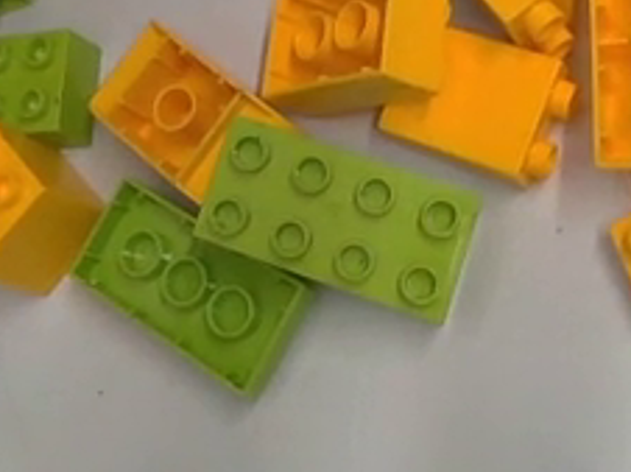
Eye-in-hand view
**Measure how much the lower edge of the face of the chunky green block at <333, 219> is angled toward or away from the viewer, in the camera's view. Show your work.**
Normal (right, down, forward): (-0.13, 0.03, -0.99)
Result: 1 deg away.

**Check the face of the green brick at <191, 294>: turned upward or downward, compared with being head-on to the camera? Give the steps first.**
Normal (right, down, forward): (-0.36, -0.18, -0.92)
Result: Up.

